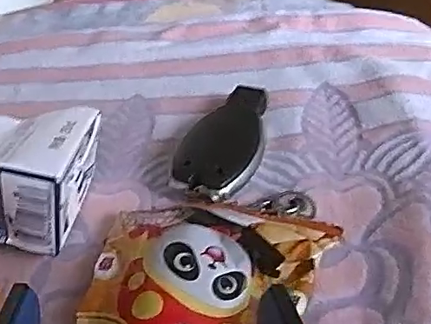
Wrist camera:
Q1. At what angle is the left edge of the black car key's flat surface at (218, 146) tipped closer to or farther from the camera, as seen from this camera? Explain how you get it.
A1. Normal (right, down, forward): [-0.07, -0.74, -0.67]
Result: 6° farther

